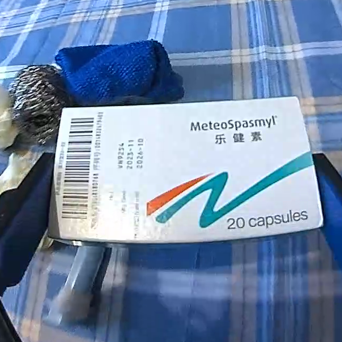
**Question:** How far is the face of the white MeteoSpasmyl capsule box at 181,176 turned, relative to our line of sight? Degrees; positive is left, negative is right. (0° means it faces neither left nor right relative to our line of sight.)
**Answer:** 3

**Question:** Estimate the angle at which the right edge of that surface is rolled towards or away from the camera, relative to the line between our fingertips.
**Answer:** towards the camera by 3°

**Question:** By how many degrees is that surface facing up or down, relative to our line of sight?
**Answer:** up by 19°

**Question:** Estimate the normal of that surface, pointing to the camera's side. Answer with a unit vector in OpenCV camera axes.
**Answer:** [-0.08, -0.34, -0.94]

